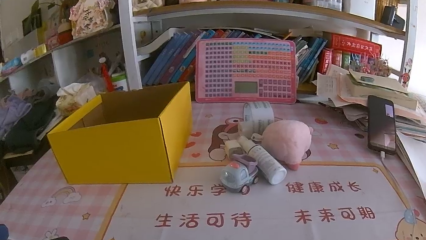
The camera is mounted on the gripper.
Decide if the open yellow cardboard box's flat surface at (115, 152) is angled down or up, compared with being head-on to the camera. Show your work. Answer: Normal (right, down, forward): x=-0.09, y=0.40, z=-0.91
Result: Down.
